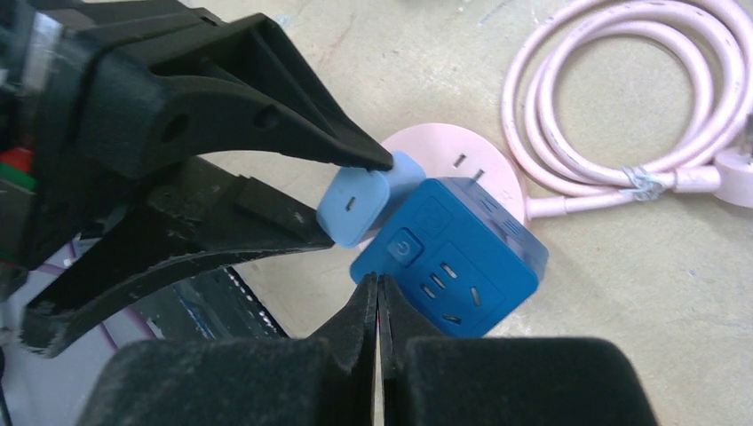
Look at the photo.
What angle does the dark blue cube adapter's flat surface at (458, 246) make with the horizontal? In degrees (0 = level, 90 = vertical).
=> 2 degrees
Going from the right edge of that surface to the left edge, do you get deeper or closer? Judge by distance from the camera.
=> deeper
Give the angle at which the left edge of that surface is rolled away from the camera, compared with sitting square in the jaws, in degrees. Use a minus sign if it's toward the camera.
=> 24
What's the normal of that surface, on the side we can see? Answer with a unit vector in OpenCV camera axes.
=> (-0.42, 0.03, -0.91)
